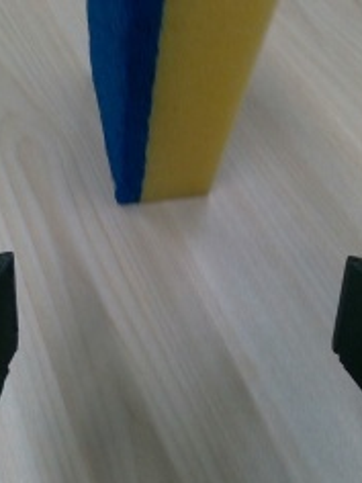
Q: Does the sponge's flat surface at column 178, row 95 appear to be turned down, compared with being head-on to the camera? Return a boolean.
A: true
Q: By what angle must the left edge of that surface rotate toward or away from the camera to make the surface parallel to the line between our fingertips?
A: turn it away from the camera by 7 deg
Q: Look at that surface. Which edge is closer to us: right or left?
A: the left edge
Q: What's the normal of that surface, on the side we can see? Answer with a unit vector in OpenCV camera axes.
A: [0.17, 0.89, -0.42]
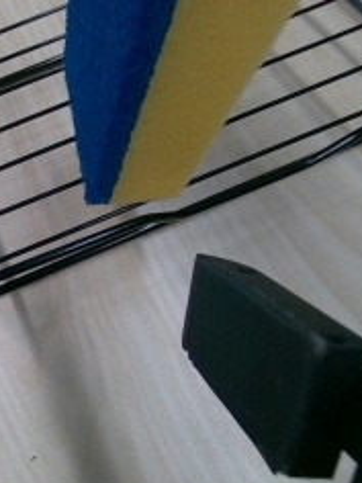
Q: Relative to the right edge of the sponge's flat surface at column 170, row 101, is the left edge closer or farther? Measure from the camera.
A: closer
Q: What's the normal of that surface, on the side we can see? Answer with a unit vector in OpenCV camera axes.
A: [0.16, 0.87, -0.47]
